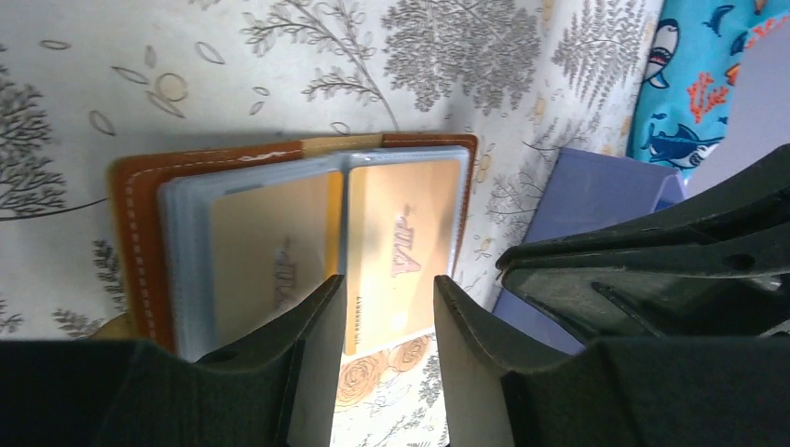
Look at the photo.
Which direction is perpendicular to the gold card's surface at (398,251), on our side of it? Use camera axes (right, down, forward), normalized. [0.64, 0.32, -0.70]
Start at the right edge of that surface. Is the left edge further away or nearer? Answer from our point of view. nearer
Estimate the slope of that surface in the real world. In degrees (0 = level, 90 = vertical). 4 degrees
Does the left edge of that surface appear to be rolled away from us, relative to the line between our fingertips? no
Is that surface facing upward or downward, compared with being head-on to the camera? downward
